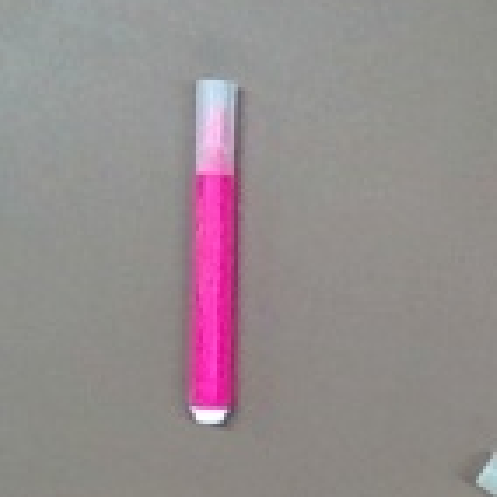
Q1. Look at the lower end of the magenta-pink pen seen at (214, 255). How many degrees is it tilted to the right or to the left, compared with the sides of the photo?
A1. 1° left.

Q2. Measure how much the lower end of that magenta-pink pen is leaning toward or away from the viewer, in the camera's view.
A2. 1° toward.

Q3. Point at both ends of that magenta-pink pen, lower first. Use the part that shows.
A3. (212, 422) and (217, 81)

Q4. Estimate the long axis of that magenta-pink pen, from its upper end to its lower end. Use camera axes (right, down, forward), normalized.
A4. x=-0.03, y=1.00, z=-0.03

